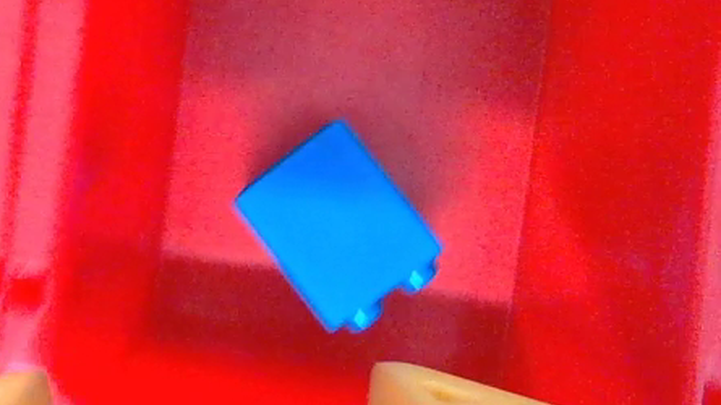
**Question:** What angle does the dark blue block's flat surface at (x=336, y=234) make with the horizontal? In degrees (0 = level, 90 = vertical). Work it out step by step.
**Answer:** Normal (right, down, forward): [0.08, 0.02, -1.00]
Up: [0.06, 0.11, -0.99]
Result: 5 deg.

